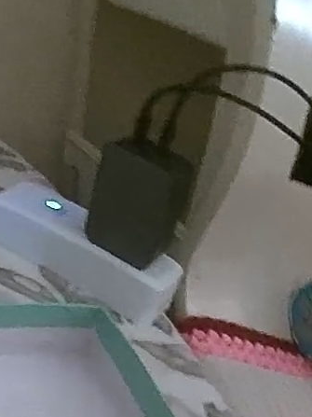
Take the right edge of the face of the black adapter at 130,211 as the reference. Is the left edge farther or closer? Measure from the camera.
Farther.
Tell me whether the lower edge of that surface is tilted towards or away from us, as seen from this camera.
Away.
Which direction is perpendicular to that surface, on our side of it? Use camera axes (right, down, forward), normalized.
(-0.31, 0.29, -0.91)
